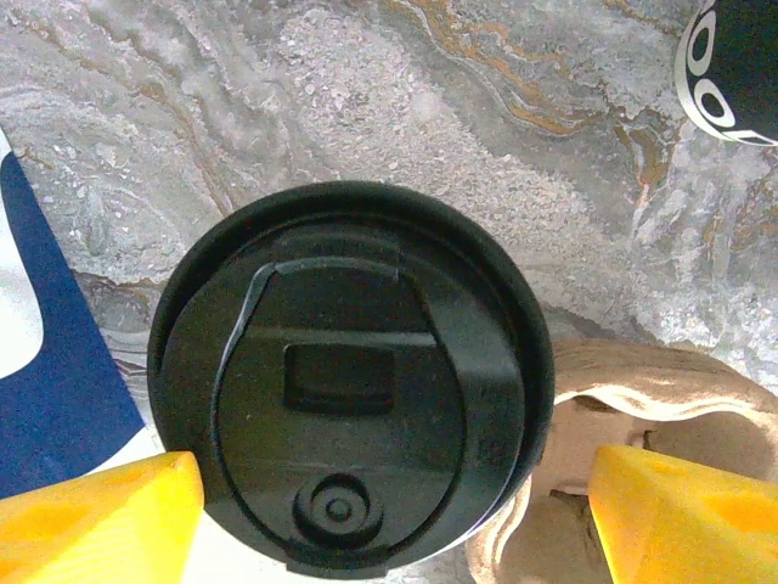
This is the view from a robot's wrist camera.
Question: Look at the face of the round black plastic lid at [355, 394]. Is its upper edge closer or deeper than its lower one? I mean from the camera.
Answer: Closer

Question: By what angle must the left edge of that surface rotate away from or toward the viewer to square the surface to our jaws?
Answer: Turn it toward the viewer by 2°

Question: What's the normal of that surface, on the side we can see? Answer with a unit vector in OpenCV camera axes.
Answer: [-0.05, 0.20, -0.98]

